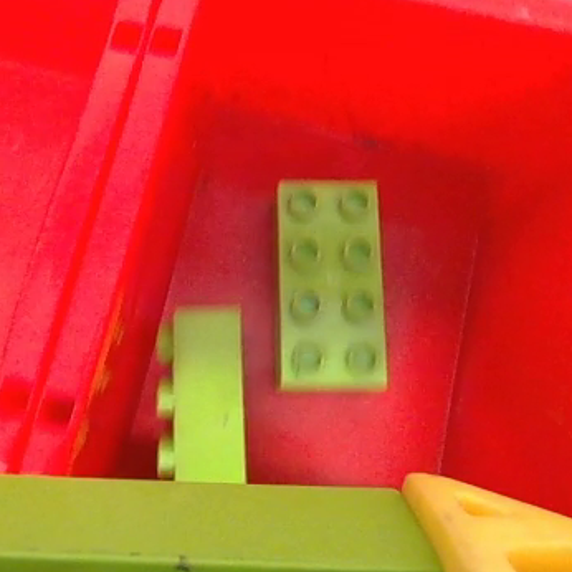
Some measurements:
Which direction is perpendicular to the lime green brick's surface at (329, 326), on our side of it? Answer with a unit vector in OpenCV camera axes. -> (0.12, -0.19, -0.98)
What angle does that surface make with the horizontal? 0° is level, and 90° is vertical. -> 1 deg.
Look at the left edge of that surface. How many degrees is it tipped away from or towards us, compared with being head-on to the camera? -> 11 deg towards.
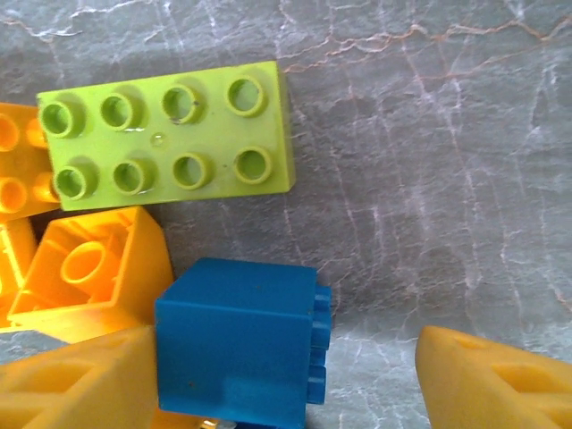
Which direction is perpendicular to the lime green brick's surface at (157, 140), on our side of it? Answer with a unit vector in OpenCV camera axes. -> (-0.12, 0.20, -0.97)
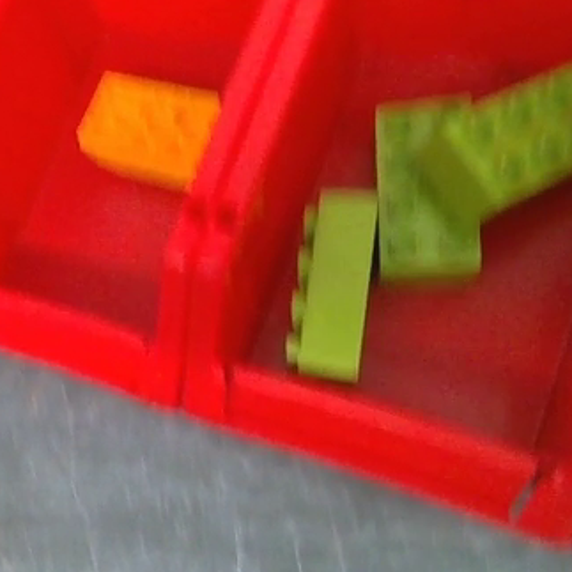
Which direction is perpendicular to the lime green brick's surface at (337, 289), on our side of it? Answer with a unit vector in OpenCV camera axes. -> (-0.05, -0.33, -0.94)
